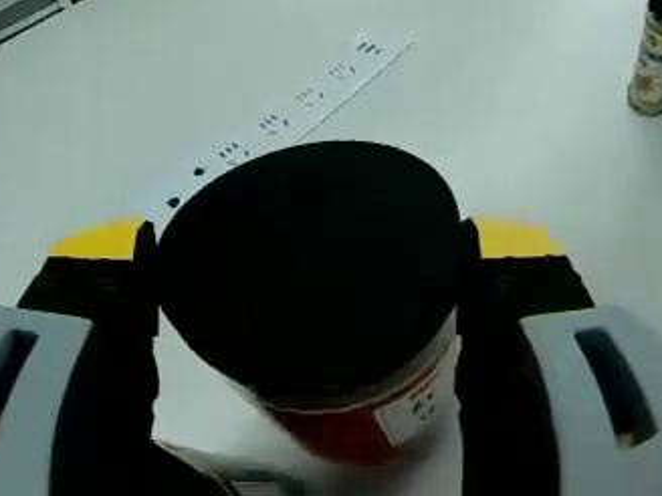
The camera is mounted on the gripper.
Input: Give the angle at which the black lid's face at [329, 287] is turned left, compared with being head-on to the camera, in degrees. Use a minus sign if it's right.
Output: 3
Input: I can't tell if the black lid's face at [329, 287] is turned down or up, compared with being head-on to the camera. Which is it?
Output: Up
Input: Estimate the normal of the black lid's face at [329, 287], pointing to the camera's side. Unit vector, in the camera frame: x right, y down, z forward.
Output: x=-0.05, y=-0.42, z=-0.91
